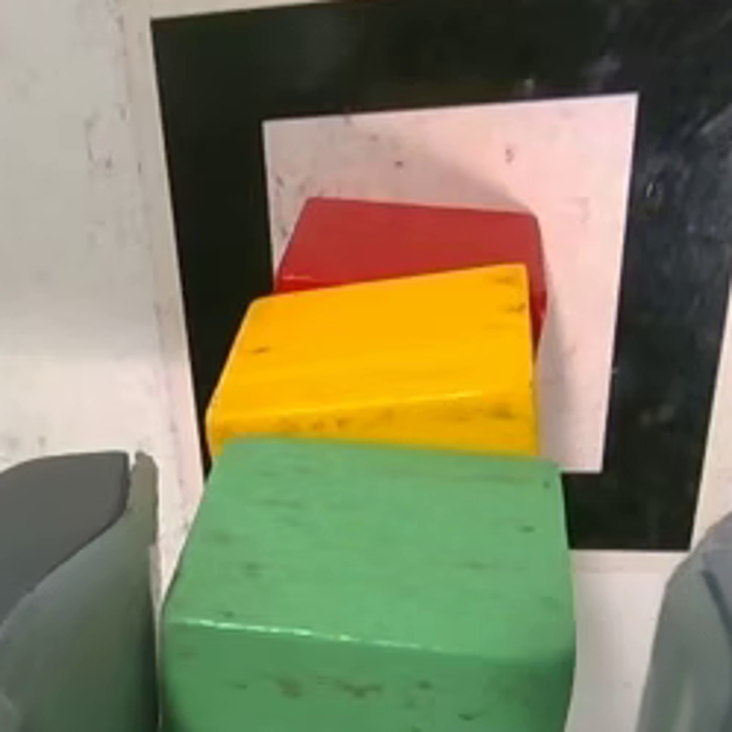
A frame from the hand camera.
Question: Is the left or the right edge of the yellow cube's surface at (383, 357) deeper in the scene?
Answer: Left

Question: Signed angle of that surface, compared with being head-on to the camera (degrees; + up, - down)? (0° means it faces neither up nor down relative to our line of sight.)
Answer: 64

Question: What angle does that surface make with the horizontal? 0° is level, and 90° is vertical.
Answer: 88°

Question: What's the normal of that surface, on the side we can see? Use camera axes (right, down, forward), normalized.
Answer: (-0.11, -0.89, -0.44)

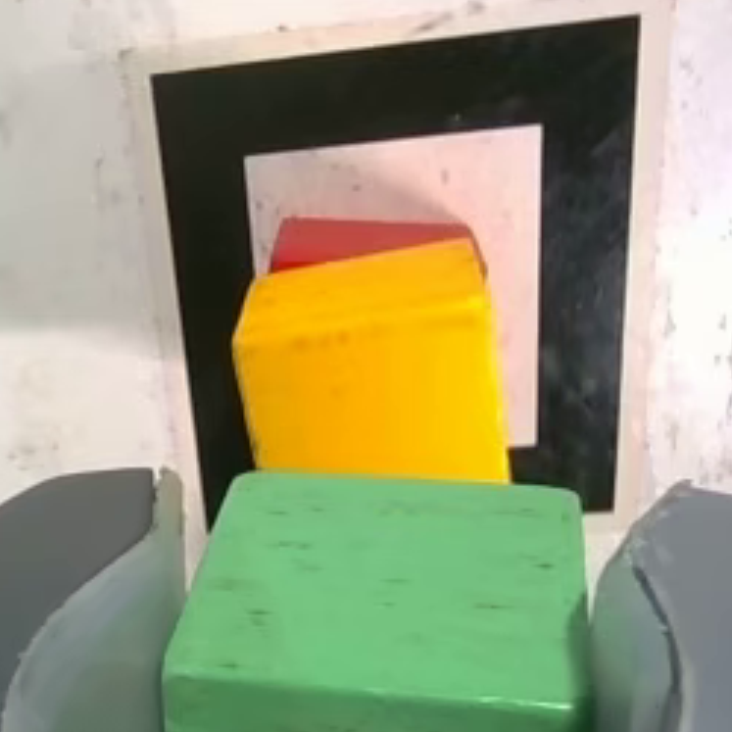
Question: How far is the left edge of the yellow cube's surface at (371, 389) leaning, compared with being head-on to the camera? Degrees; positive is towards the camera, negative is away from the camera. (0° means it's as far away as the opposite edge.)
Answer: -1

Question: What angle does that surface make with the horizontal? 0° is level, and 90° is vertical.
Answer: 3°

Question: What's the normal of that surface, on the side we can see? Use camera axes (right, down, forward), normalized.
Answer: (-0.02, 0.34, -0.94)

